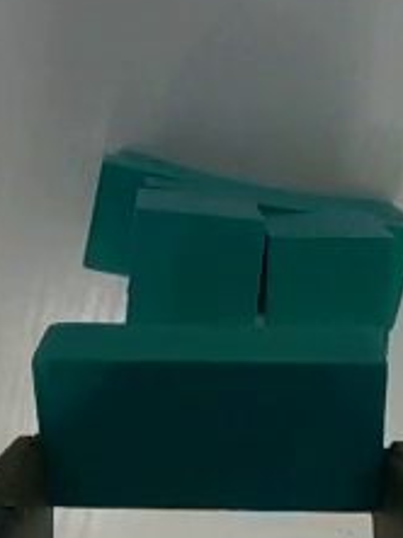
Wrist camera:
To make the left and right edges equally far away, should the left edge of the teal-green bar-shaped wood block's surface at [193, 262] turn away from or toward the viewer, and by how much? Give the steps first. Normal (right, down, forward): x=0.05, y=0.18, z=-0.98
Result: turn it 3° away from the viewer
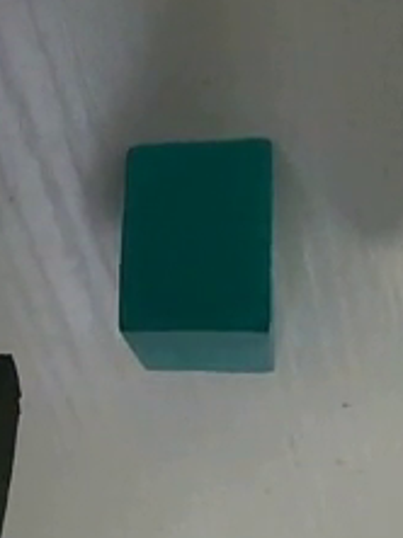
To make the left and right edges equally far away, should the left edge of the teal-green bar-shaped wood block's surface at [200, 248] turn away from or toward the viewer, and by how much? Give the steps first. Normal (right, down, forward): x=-0.06, y=-0.26, z=-0.96
Result: turn it 3° toward the viewer
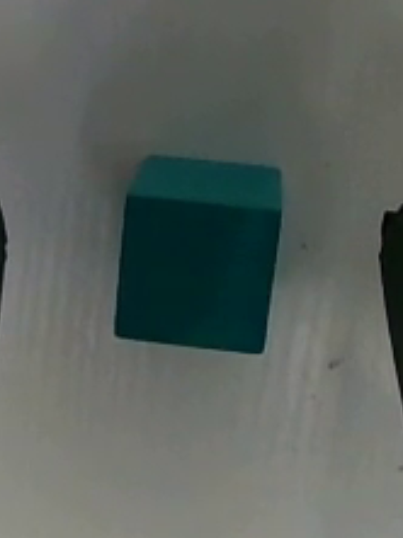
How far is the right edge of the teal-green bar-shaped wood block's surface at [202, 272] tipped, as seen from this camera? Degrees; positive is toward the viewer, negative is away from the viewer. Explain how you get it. Normal (right, down, forward): x=-0.08, y=0.43, z=-0.90
Result: 5
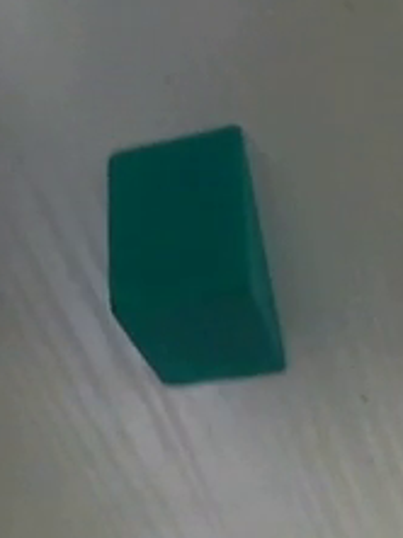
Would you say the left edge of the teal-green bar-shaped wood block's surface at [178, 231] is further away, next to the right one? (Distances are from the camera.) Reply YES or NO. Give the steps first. Normal (right, down, forward): x=-0.23, y=-0.47, z=-0.85
Result: YES
